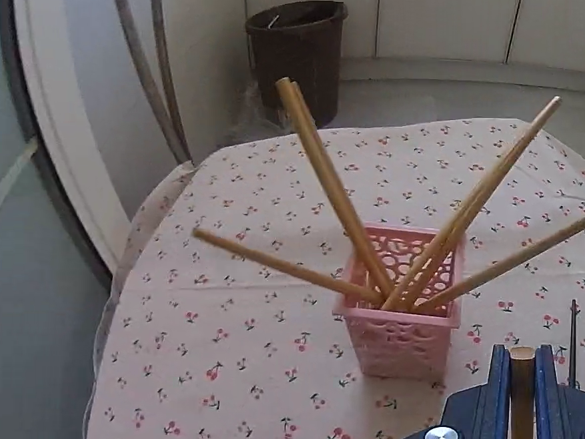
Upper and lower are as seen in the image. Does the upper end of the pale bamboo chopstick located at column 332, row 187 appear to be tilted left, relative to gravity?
Yes
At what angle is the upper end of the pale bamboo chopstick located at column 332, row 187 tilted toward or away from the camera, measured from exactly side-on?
7° toward
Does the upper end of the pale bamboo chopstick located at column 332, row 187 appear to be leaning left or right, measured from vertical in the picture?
Left
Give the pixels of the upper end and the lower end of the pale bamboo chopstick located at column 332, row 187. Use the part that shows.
column 282, row 78 and column 391, row 293
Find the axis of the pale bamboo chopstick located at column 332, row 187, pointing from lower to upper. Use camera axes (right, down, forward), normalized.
(-0.51, -0.85, -0.13)
